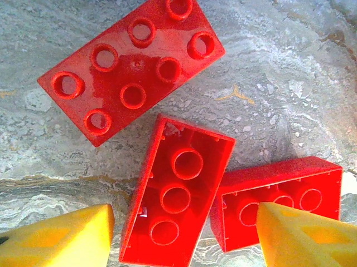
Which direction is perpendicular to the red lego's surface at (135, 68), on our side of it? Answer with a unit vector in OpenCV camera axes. (0.20, 0.21, -0.96)
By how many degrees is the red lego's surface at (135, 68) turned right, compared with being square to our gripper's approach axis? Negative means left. 13
